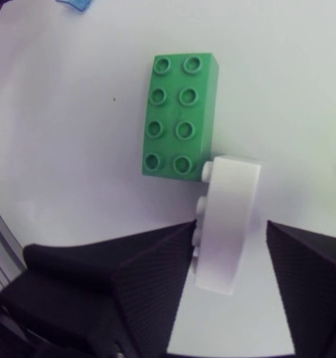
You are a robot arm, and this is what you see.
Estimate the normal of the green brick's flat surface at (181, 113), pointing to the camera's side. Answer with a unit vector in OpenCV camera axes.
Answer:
[-0.42, 0.11, -0.90]
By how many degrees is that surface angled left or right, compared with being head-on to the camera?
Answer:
22 degrees left
